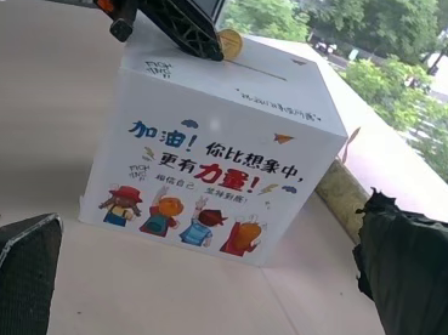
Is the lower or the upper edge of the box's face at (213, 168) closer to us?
upper
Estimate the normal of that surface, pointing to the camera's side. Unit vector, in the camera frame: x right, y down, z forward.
(0.01, 0.56, -0.83)
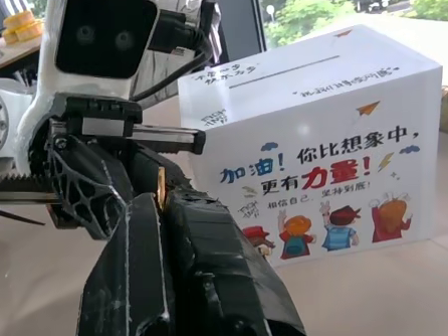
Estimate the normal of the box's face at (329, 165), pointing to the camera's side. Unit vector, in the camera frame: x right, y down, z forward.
(0.04, 0.50, -0.86)
